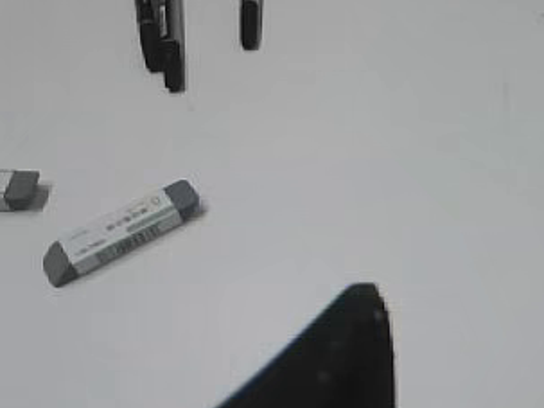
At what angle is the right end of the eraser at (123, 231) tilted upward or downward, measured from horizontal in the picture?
Upward by 28 degrees.
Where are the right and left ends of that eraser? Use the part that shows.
(196, 192) and (45, 273)
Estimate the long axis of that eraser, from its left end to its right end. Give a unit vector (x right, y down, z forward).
[0.85, -0.51, 0.16]
